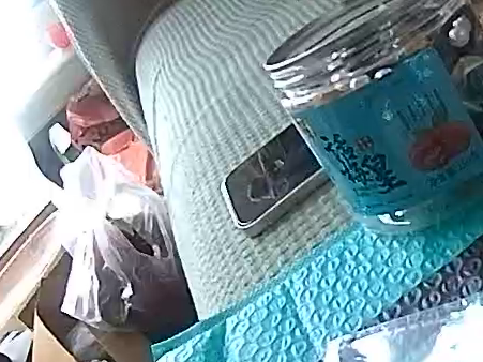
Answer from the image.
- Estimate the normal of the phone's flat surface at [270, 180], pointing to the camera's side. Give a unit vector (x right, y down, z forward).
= (-0.61, -0.67, -0.42)
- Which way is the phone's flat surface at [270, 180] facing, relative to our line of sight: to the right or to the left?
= to the left
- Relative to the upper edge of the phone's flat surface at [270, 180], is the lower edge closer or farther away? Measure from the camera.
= closer
